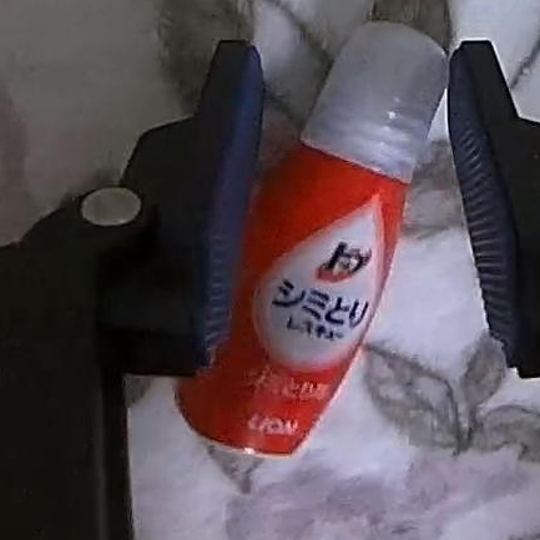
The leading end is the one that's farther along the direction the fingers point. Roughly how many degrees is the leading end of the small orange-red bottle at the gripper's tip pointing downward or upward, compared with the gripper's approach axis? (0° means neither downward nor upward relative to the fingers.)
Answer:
50 deg upward
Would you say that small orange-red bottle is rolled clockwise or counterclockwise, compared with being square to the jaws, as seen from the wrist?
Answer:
clockwise
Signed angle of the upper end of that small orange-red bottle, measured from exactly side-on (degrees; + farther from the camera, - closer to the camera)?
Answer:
-3
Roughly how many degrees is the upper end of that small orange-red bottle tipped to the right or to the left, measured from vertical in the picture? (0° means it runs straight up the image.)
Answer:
20 deg to the right
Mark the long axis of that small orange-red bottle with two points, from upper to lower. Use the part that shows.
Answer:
(402,23) and (241,457)
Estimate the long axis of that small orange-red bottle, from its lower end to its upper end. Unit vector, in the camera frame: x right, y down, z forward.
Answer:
(0.34, -0.93, -0.11)
